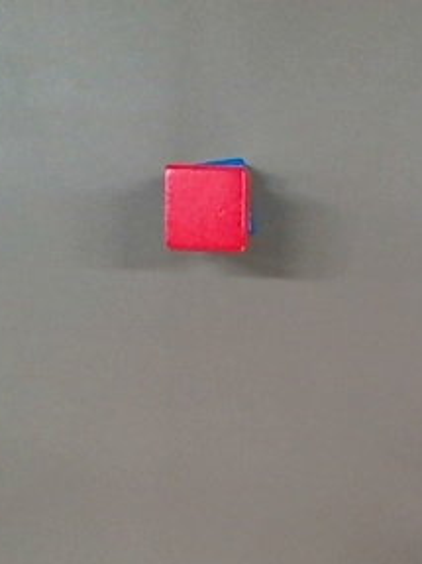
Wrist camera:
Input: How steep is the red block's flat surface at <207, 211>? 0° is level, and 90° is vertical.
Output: 10 degrees
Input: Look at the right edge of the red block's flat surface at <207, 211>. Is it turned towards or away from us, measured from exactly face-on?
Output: towards
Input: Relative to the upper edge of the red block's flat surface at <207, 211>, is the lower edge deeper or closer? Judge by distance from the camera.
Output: deeper
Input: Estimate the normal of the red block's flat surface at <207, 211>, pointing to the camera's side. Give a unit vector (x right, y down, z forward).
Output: (-0.15, 0.23, -0.96)
